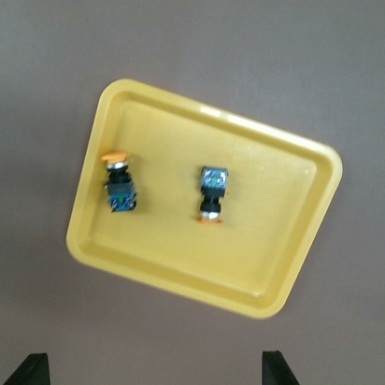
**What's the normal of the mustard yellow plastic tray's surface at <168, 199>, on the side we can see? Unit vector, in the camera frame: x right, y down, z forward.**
[-0.03, 0.18, -0.98]

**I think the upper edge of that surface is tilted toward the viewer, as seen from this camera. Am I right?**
Yep.

